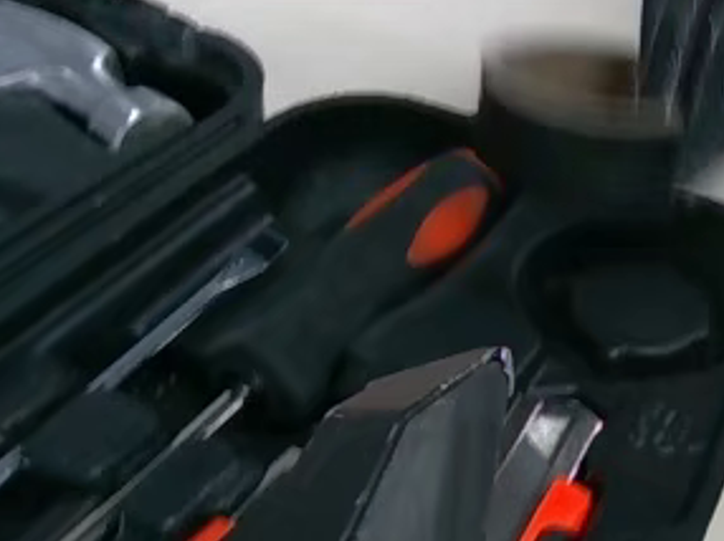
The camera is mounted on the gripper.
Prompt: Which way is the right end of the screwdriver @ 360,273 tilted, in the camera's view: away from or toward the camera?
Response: Away from the camera

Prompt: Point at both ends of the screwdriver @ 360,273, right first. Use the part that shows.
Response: 480,162 and 233,392

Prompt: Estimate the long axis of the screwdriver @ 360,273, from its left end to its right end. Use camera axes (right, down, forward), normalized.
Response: [0.59, -0.59, 0.55]

